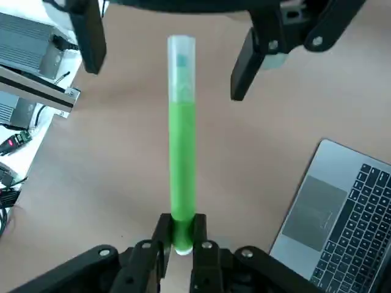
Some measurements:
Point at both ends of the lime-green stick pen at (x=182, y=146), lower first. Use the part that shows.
(x=183, y=254) and (x=181, y=35)
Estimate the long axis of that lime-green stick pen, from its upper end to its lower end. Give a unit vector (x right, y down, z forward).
x=0.00, y=0.98, z=0.21
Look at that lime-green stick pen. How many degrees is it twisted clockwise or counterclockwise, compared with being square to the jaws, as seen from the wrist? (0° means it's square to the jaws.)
0°
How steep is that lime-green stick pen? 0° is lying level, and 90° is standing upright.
16°
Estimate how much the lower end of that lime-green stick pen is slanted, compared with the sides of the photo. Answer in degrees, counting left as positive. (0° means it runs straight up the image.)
-1
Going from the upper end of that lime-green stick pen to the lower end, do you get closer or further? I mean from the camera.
further
